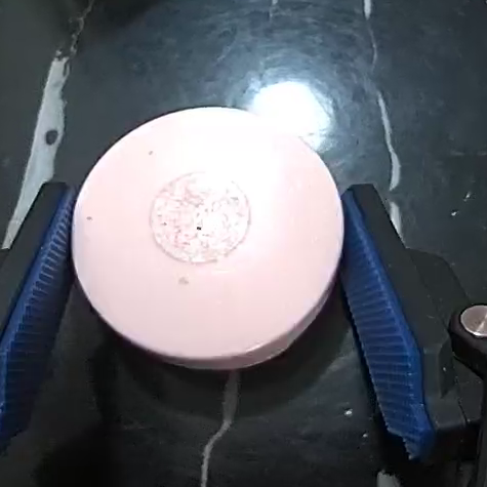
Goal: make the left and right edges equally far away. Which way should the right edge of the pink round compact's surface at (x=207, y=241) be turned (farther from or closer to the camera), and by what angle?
turn it 8 degrees farther from the camera

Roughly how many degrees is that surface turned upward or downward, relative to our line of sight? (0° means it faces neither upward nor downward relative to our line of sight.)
18 degrees upward

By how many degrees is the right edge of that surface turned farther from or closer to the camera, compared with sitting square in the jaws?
7 degrees closer to the camera

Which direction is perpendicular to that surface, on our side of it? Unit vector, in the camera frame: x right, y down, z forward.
[-0.08, -0.31, -0.95]

